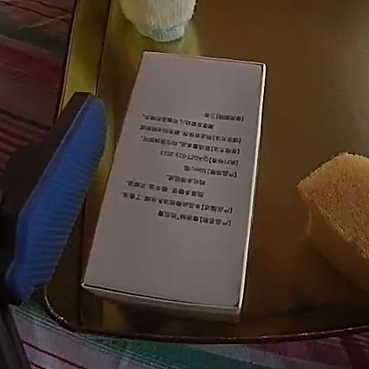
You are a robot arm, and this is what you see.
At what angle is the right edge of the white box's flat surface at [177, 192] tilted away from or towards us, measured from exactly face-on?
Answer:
4° towards us
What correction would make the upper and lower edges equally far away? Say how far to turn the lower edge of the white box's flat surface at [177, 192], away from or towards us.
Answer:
turn it 21° away from us
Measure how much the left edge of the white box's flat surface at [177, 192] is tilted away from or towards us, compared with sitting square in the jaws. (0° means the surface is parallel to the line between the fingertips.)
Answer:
2° towards us
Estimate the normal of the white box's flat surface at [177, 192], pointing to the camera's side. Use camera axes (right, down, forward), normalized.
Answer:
x=-0.05, y=-0.37, z=-0.93
